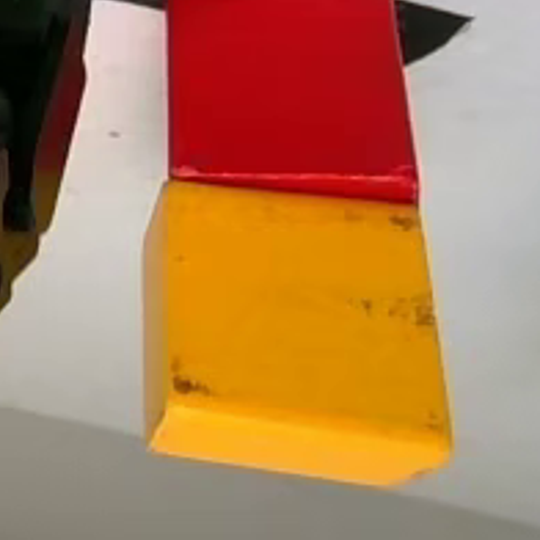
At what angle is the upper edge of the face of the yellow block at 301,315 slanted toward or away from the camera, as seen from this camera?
Away by 15°
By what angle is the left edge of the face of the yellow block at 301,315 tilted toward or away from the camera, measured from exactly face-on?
Toward by 11°
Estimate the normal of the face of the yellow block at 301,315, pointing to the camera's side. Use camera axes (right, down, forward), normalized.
[0.17, -0.29, -0.94]
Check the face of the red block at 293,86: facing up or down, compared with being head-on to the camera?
Up
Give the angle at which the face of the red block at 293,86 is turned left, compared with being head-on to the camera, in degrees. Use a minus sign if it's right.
-1
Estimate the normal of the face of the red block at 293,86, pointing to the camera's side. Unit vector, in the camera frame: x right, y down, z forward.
[0.00, -0.29, -0.96]
